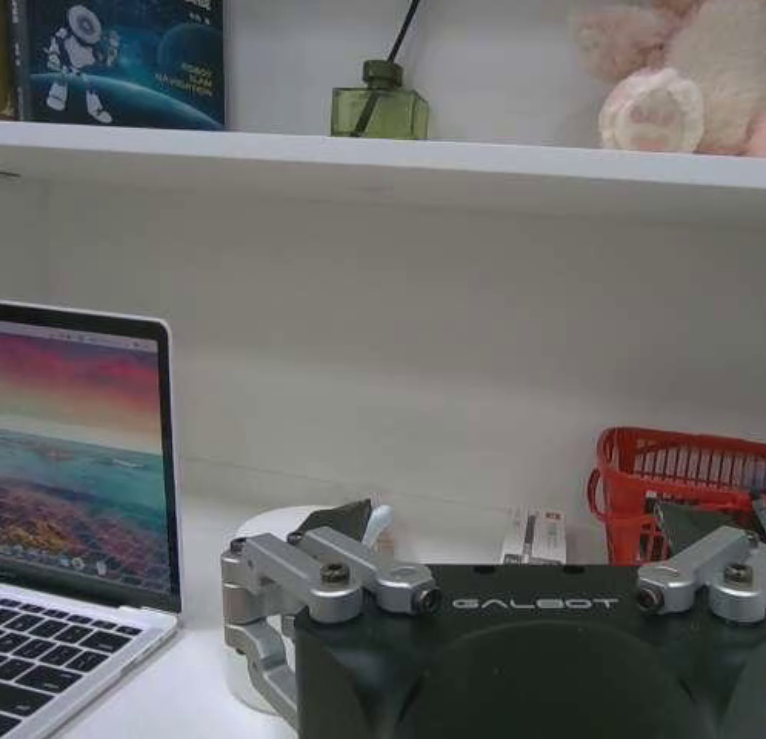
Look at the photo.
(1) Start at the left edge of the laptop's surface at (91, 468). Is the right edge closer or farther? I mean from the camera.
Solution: Closer
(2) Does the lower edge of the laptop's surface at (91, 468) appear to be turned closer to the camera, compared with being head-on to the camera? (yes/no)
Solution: No
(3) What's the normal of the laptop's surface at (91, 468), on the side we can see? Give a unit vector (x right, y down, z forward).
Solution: (-0.36, 0.20, -0.91)
